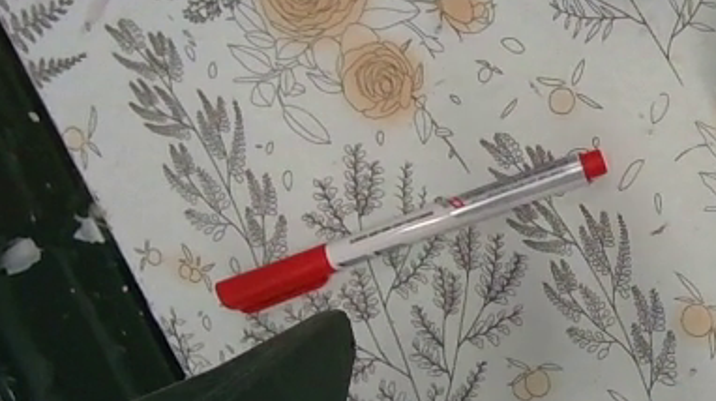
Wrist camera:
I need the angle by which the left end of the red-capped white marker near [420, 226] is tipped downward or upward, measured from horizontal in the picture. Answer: Downward by 21°.
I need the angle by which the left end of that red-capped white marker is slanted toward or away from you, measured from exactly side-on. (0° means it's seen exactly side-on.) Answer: Away from me by 12°.
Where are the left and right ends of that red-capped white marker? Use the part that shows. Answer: [221, 302] and [603, 157]
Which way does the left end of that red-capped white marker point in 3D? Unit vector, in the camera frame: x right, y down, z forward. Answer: (-0.90, 0.36, 0.25)
